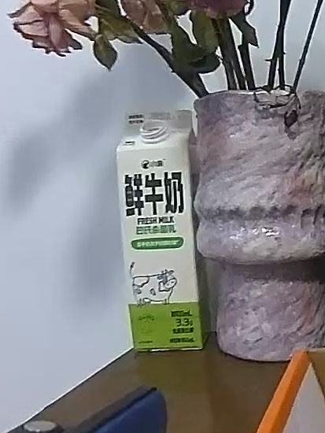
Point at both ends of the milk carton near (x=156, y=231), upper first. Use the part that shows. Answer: (x=154, y=112) and (x=163, y=351)
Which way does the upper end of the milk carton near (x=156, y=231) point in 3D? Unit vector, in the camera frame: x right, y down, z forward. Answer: (-0.03, -1.00, -0.07)
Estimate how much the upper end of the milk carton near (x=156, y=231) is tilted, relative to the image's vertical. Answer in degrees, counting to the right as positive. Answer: -2
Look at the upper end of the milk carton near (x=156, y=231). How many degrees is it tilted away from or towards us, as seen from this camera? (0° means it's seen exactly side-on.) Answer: 6° towards
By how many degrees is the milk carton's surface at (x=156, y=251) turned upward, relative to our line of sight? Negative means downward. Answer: -8
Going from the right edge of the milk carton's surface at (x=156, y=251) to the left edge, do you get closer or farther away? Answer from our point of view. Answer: Farther away
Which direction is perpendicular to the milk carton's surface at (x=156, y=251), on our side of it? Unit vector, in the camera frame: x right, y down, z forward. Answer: (-0.22, 0.08, -0.97)
